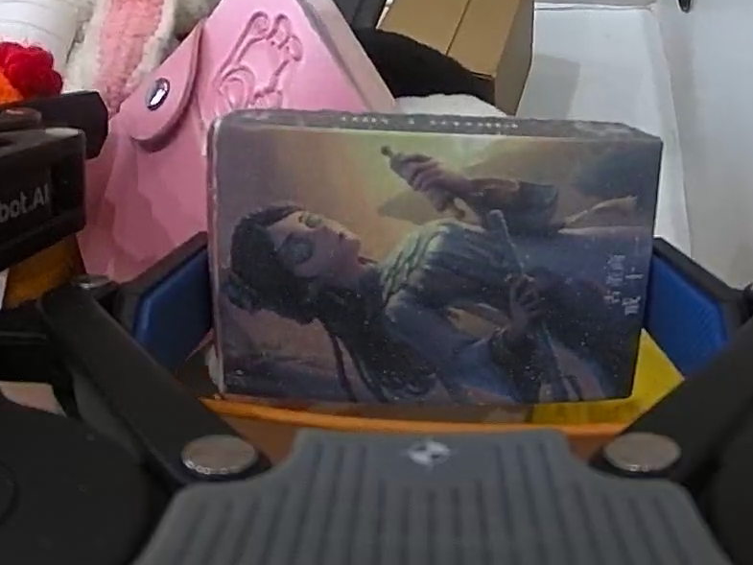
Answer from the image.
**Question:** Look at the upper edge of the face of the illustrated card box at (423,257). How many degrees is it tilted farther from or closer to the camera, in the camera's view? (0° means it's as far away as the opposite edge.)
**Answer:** 7 degrees closer

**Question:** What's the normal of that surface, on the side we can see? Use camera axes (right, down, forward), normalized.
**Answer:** x=-0.02, y=0.15, z=-0.99

